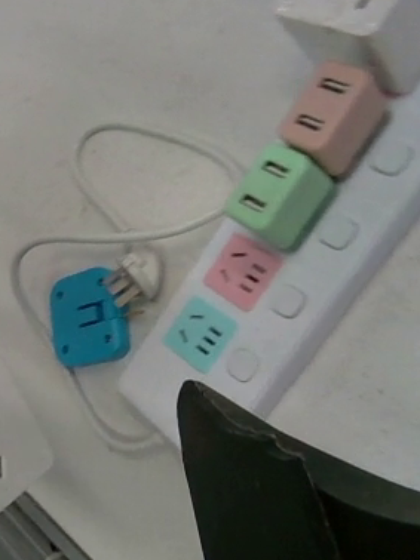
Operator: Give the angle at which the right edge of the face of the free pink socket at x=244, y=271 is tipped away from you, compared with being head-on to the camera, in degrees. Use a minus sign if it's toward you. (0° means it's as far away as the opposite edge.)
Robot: -22
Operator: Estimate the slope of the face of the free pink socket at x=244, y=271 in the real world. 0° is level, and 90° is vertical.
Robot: 0°
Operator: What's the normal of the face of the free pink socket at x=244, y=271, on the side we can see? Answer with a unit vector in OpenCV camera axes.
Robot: x=-0.42, y=-0.19, z=-0.89
